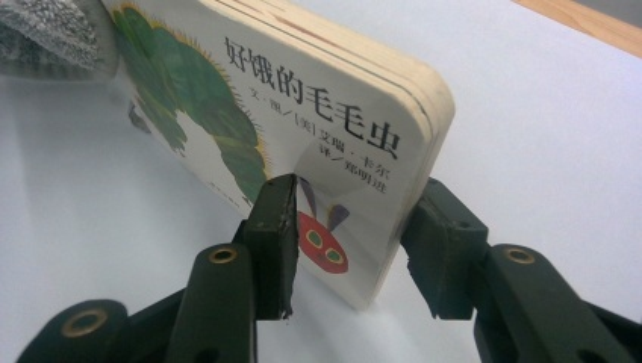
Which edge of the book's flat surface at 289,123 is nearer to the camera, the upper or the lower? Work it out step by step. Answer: Normal (right, down, forward): (-0.64, 0.55, -0.53)
Result: the upper edge
